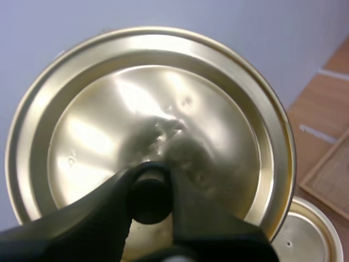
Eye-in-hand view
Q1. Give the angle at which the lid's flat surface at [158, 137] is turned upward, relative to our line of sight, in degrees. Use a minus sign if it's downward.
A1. -5

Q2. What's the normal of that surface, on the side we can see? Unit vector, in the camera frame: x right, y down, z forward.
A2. (0.01, 0.05, -1.00)

